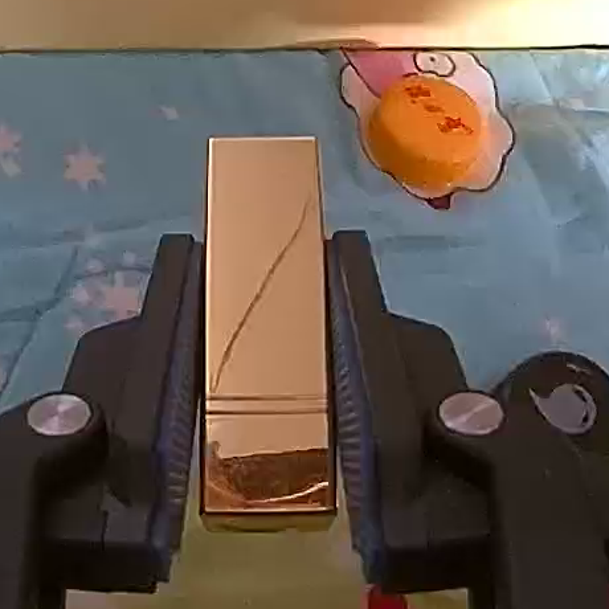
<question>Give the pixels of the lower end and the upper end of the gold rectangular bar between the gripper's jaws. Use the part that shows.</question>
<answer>x=263, y=530 and x=263, y=137</answer>
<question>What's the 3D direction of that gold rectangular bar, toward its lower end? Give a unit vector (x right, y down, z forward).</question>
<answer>[0.03, 0.92, -0.40]</answer>
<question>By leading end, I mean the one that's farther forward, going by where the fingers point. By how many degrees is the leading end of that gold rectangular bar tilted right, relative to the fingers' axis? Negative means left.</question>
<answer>0</answer>
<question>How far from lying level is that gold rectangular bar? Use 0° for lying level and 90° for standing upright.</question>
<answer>3°</answer>
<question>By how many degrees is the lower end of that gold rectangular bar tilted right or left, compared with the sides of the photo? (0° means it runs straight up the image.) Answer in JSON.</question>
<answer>{"direction": "none", "degrees": 0}</answer>
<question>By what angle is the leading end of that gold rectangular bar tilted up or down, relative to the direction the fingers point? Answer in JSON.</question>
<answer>{"direction": "up", "degrees": 33}</answer>
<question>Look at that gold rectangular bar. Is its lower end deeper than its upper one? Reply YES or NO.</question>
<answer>NO</answer>
